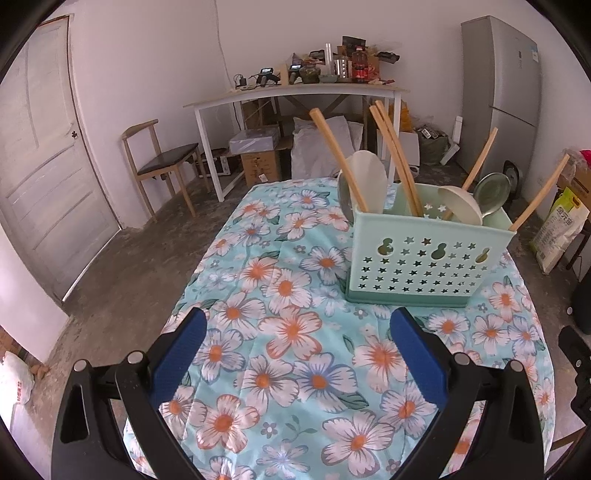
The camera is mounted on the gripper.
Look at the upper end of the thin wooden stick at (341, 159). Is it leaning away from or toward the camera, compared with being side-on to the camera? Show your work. Ends: upper (313, 108); lower (365, 212)
Axis, lower to upper (right, down, forward): (-0.49, -0.55, -0.68)
Result: toward the camera
